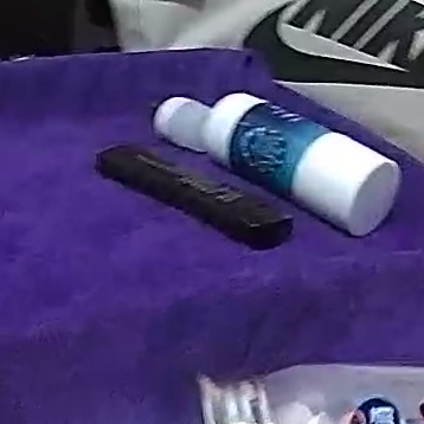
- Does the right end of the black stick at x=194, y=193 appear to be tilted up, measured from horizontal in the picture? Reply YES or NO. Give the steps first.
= Ends: right x=287, y=240; left x=99, y=152
Result: NO
